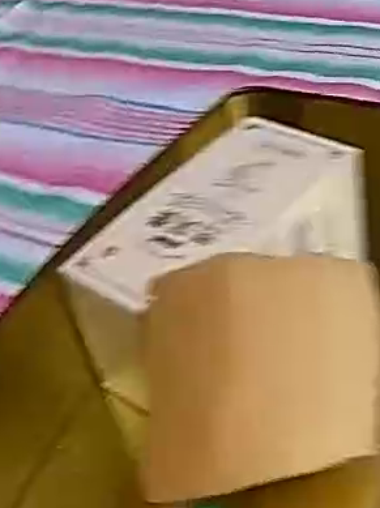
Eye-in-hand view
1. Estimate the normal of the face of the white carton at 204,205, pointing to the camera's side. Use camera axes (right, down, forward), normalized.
x=-0.22, y=-0.77, z=-0.59
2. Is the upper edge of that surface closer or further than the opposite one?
further
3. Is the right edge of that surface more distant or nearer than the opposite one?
nearer
